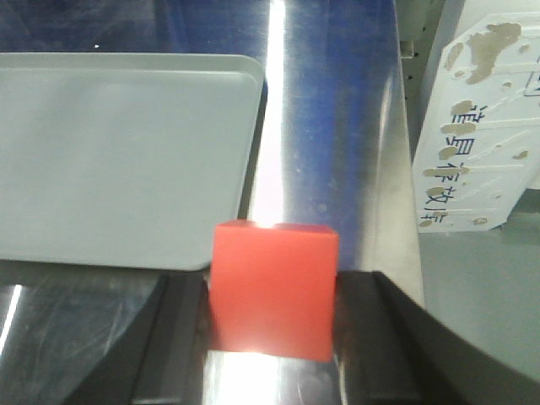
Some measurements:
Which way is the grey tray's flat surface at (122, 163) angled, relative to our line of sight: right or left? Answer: Left
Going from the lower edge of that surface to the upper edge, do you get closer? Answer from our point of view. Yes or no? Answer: No
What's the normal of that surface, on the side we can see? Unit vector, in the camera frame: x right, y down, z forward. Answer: [-0.07, -0.57, -0.82]
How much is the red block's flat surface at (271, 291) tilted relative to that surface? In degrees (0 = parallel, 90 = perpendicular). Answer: 35°
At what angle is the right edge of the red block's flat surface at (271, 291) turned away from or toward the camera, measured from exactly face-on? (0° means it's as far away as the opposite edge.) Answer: Toward the camera by 4°
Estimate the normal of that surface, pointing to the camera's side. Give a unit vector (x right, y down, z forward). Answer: [-0.07, 0.01, -1.00]
